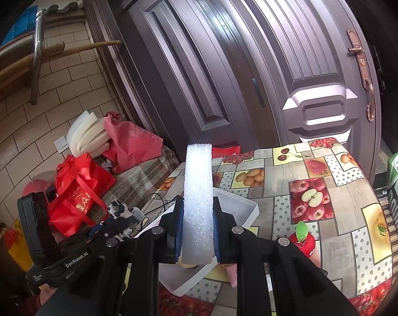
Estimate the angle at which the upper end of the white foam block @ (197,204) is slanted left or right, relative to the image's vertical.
0°.

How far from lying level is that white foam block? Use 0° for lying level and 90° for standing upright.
29°.

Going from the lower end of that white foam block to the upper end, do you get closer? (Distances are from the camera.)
No.

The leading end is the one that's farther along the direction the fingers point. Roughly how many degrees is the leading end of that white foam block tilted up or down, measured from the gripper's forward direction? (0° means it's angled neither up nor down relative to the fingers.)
44° up.

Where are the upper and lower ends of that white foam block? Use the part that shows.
(198,144) and (197,264)

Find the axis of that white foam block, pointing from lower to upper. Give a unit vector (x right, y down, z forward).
(0.00, -0.84, 0.54)

